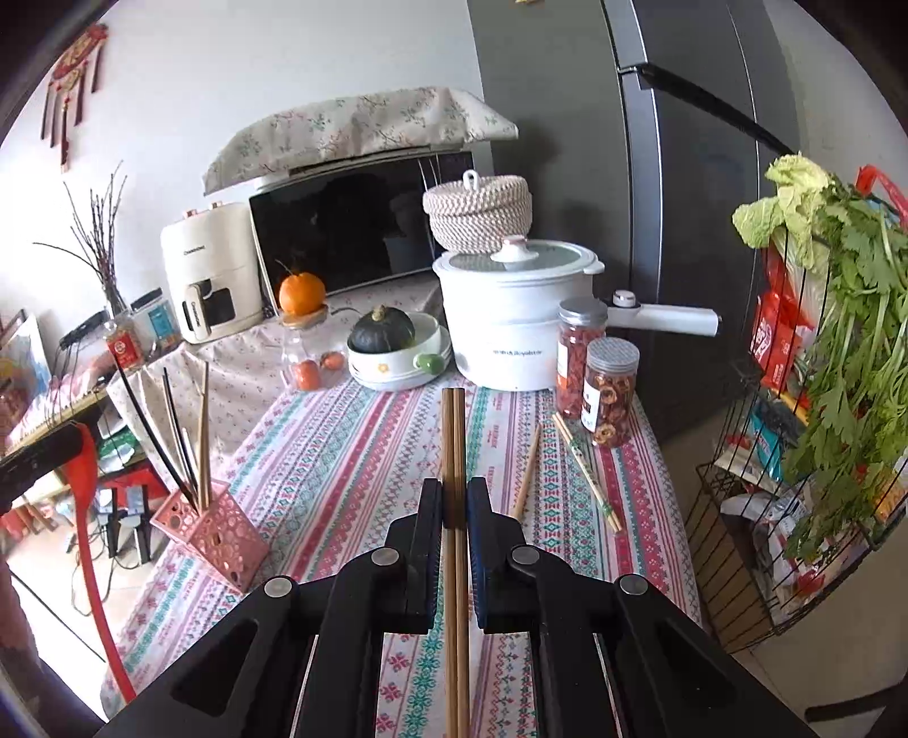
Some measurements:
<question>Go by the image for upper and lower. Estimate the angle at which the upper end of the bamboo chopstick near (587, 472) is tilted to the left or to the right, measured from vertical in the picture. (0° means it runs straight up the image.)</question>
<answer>left by 29°</answer>
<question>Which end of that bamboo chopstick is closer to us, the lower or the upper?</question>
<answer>lower</answer>
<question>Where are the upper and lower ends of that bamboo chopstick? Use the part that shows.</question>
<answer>(554, 413) and (618, 532)</answer>
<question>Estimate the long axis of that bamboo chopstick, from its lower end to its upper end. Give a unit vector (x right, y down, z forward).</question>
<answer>x=-0.12, y=-0.48, z=0.87</answer>
